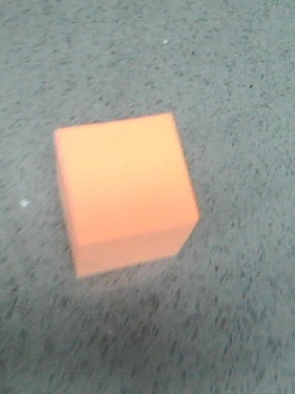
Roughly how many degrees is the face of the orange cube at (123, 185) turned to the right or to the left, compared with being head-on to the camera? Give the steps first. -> Normal (right, down, forward): [0.15, -0.36, -0.92]
Result: to the right by 7°
